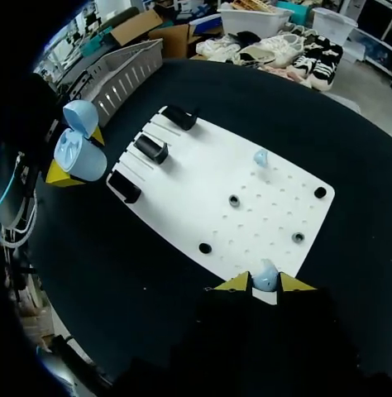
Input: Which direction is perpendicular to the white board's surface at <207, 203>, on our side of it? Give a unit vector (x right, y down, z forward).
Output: (-0.29, -0.29, -0.91)
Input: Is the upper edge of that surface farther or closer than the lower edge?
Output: farther
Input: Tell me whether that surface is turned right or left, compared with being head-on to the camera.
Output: left
